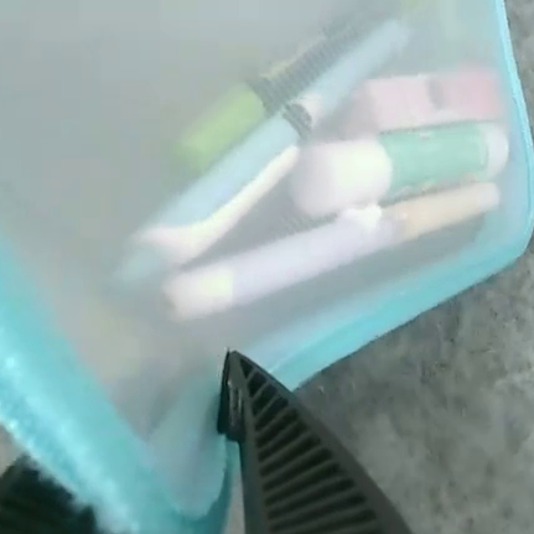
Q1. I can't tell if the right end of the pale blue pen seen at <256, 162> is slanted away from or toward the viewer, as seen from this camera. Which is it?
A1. away

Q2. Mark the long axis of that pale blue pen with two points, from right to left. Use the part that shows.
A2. <403, 21> and <128, 285>

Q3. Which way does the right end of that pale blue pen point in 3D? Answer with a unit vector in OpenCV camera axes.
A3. x=0.62, y=-0.67, z=0.41

